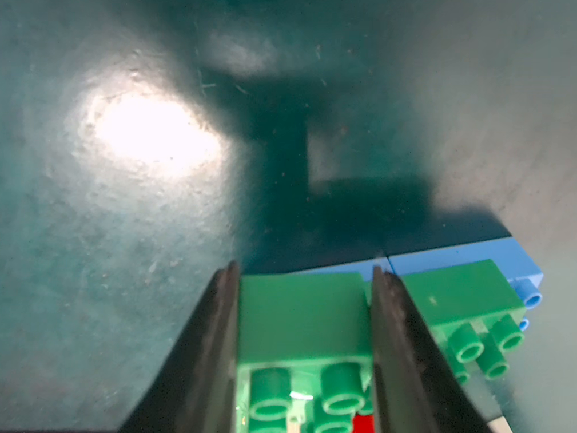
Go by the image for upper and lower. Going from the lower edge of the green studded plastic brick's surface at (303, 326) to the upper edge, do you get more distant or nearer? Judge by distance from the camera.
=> More distant.
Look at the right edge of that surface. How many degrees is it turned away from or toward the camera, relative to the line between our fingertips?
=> Away by 7°.
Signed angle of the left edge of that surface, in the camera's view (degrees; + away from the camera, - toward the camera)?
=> -7
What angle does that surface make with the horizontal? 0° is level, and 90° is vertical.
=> 82°.
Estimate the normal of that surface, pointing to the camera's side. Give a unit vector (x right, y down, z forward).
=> [0.08, -0.60, -0.79]
